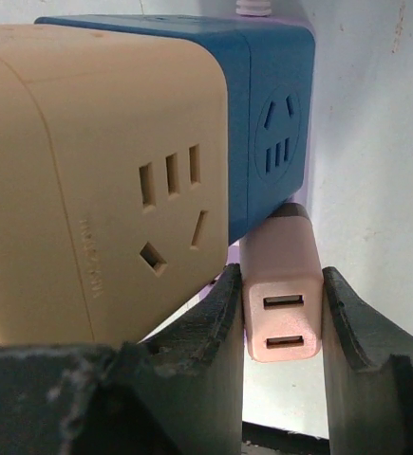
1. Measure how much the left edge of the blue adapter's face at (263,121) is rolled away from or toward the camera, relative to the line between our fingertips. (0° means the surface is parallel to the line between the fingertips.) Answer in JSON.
{"direction": "toward", "degrees": 63}
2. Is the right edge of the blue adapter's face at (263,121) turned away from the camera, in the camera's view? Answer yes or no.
Yes
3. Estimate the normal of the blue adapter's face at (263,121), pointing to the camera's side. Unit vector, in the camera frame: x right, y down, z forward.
x=0.79, y=0.16, z=-0.59
